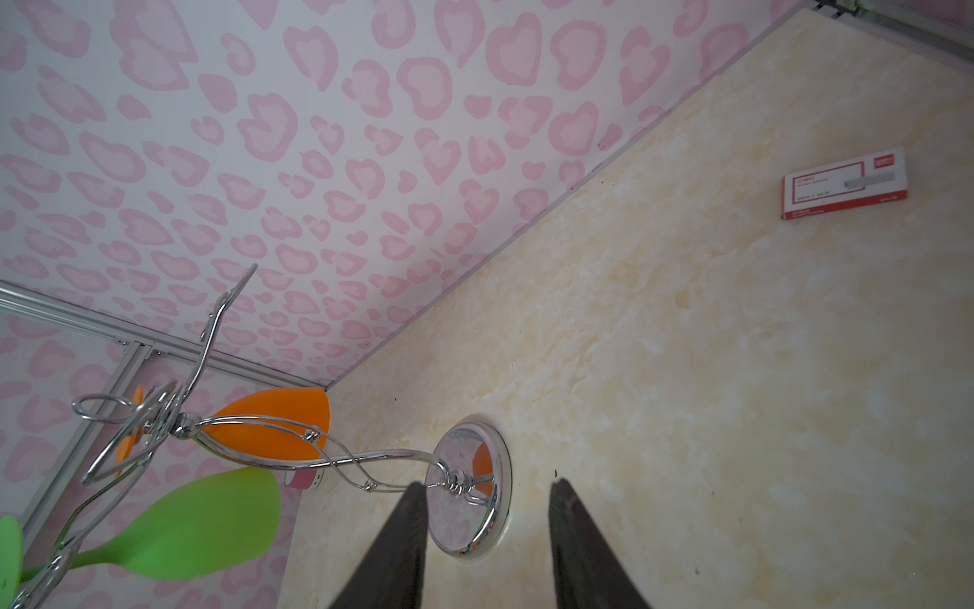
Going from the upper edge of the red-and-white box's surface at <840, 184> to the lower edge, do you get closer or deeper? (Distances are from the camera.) Closer.
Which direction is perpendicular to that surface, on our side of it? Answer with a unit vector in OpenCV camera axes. x=-0.68, y=-0.43, z=-0.60
